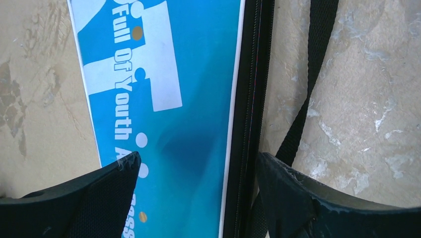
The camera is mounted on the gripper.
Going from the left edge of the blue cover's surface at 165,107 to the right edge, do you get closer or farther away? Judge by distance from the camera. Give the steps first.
Normal (right, down, forward): x=-0.42, y=0.01, z=-0.91
Result: Closer
